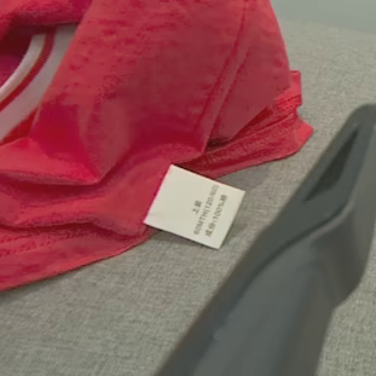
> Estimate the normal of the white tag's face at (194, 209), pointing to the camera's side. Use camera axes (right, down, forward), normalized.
[-0.22, 0.11, -0.97]
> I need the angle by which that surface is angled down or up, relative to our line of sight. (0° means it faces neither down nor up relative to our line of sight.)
down by 9°
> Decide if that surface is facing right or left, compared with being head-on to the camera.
left
